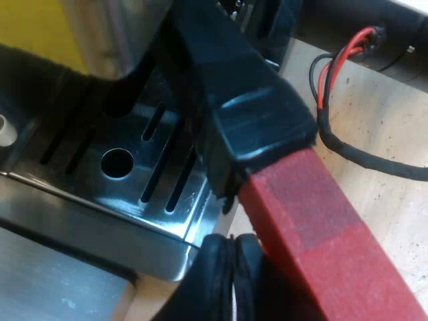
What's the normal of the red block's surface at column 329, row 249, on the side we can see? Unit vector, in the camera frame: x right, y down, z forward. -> [0.06, -0.42, -0.91]
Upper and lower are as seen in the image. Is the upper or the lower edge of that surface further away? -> upper
